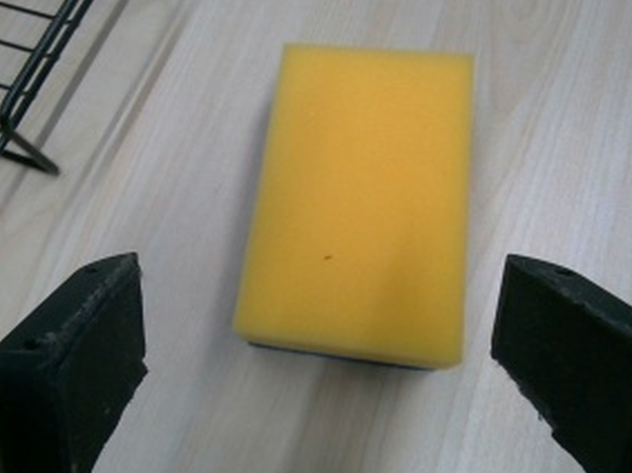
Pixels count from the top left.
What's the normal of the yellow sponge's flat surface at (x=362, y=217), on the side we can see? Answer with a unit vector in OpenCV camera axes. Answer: x=0.01, y=-0.34, z=-0.94
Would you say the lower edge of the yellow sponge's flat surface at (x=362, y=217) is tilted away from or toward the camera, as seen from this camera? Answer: Toward.
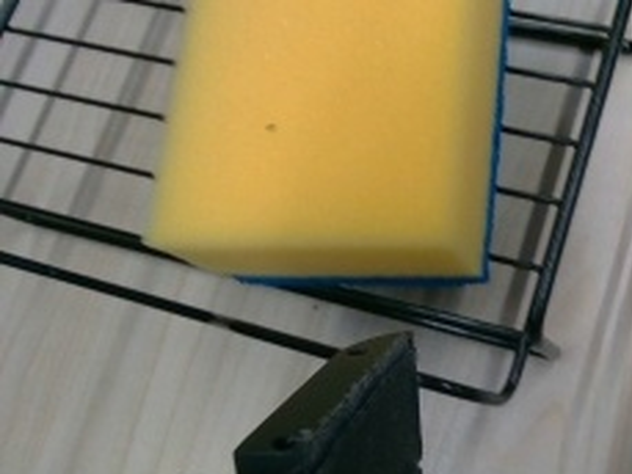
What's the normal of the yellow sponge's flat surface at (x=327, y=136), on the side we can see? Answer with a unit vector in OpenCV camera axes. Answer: x=-0.46, y=-0.30, z=-0.83
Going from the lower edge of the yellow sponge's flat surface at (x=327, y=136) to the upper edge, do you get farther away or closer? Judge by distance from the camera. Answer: Farther away.
